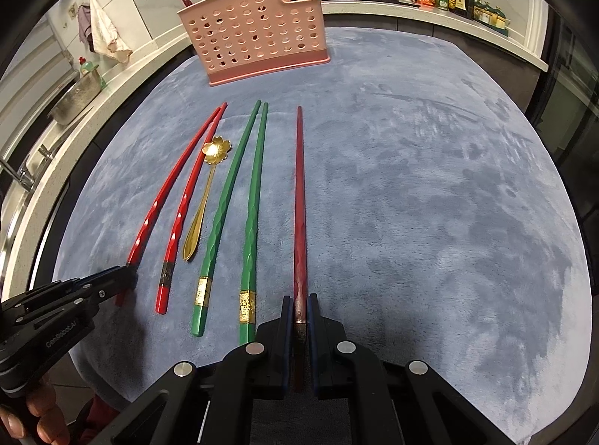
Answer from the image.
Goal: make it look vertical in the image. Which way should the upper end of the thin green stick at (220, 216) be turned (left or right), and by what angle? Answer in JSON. {"turn": "left", "degrees": 15}
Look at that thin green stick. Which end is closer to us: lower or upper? Lower.
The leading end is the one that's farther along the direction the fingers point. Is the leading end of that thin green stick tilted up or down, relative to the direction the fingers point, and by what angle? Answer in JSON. {"direction": "up", "degrees": 52}
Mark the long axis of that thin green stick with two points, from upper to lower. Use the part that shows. (259, 100) and (196, 336)
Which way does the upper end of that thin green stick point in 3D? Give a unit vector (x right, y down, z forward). (0.08, -0.87, 0.48)
